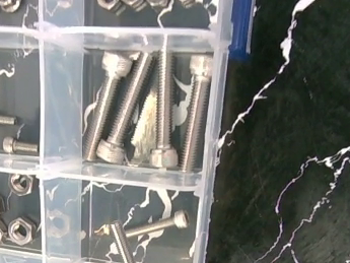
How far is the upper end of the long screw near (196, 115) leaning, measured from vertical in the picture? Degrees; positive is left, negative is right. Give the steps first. Ends: upper (205, 55); lower (188, 171)
Result: -8
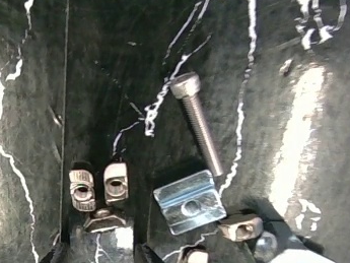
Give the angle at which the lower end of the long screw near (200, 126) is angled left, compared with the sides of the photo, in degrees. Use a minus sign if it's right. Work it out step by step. Ends: lower (218, 176); upper (181, 75)
Result: -20
